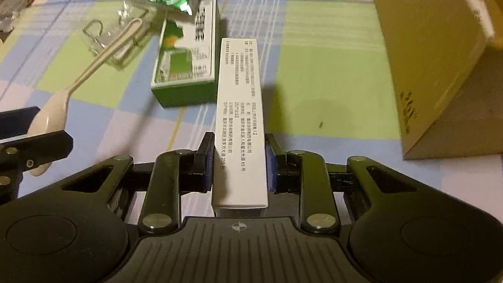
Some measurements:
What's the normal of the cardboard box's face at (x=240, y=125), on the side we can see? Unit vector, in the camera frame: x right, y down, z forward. (0.02, -0.53, -0.85)
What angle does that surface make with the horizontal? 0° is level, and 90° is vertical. 11 degrees
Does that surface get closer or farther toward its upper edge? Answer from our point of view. farther
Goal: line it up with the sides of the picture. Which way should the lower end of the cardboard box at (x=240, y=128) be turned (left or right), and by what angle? 0 degrees
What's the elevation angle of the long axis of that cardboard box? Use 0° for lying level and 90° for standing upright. 8 degrees
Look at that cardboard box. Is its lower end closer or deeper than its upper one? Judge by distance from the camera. closer
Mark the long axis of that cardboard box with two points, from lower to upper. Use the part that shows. (x=240, y=217) and (x=239, y=38)
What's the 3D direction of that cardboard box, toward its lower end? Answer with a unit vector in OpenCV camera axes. (0.03, 0.85, -0.53)
